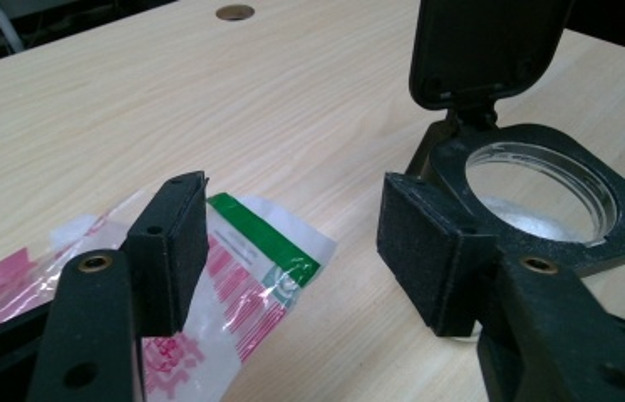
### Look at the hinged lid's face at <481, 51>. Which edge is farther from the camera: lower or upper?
the lower edge

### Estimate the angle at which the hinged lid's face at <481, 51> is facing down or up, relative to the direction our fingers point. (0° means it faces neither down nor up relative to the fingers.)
down by 19 degrees

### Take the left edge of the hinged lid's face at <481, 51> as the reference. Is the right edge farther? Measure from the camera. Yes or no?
yes

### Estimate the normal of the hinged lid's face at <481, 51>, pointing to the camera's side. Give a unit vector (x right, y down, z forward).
(0.31, 0.58, -0.75)

